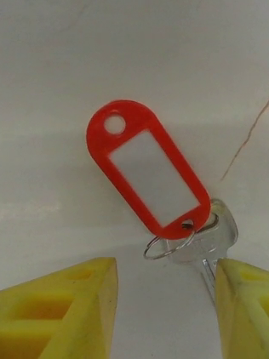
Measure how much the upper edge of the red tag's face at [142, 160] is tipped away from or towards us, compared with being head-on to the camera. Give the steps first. Normal (right, down, forward): (-0.01, 0.43, -0.90)
Result: 22 degrees towards us.
